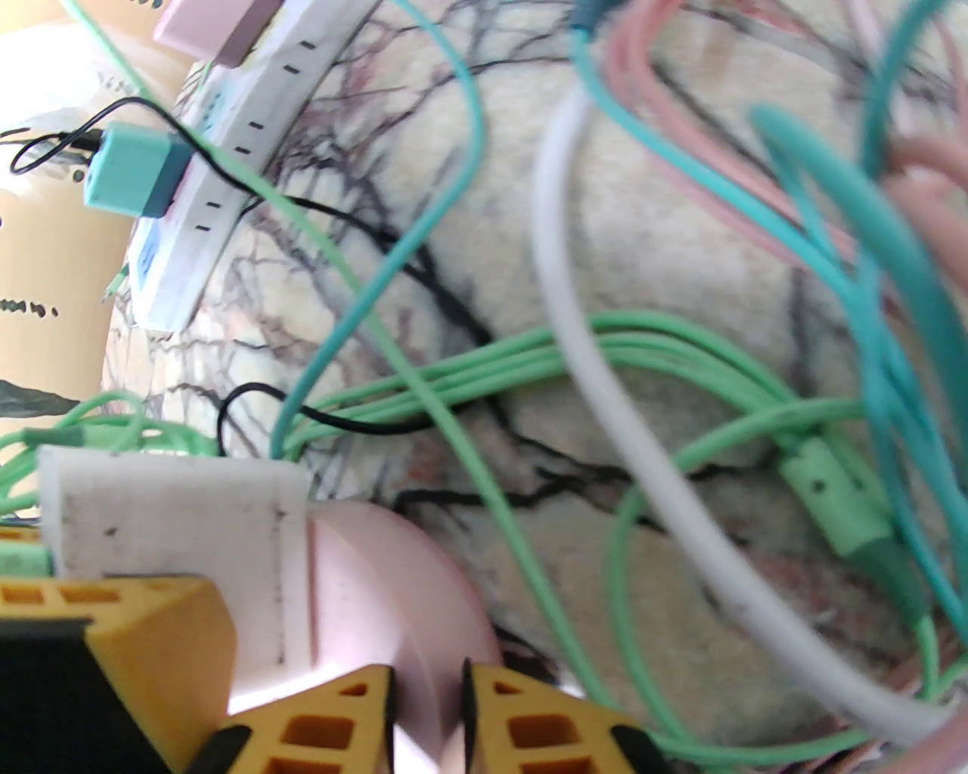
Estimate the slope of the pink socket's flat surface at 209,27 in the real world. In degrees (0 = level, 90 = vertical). 89°
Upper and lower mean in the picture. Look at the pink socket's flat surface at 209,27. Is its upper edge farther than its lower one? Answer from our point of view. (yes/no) no
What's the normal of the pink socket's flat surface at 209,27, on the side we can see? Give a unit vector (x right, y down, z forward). x=0.52, y=0.74, z=-0.43
